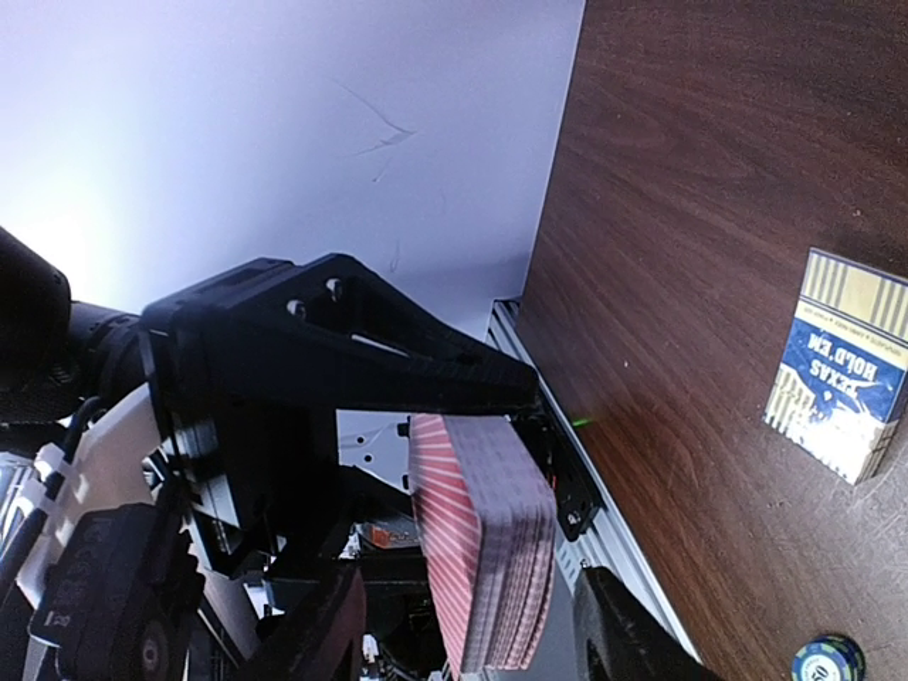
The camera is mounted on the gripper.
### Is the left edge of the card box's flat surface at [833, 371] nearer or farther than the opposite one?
Farther

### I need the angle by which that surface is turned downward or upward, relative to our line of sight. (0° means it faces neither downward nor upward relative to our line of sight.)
4° down

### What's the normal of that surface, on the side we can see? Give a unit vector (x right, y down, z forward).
(-0.96, 0.02, -0.28)

